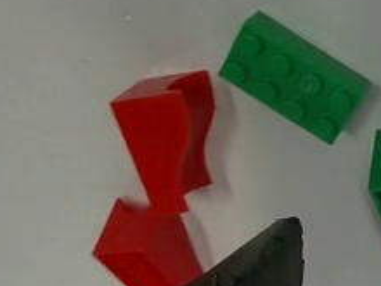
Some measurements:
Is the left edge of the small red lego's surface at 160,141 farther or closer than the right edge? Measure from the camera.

farther

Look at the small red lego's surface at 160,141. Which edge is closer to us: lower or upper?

upper

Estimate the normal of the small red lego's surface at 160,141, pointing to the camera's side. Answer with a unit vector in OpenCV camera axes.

(-0.29, 0.42, -0.86)

